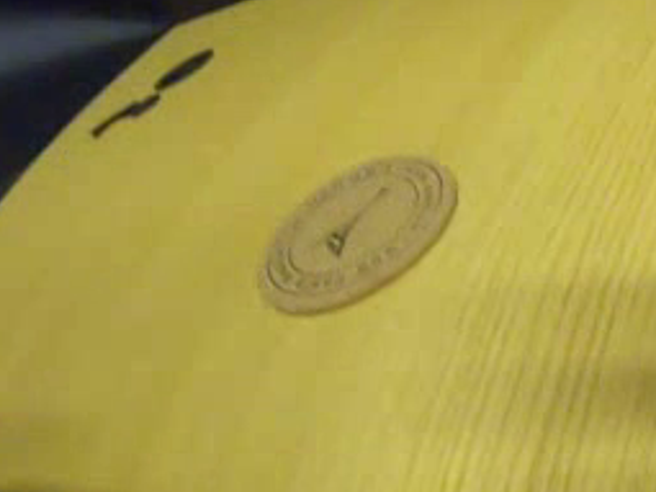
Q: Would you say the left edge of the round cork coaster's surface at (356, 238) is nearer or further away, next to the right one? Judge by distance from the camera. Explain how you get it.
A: Normal (right, down, forward): x=-0.48, y=-0.70, z=-0.53
Result: further away
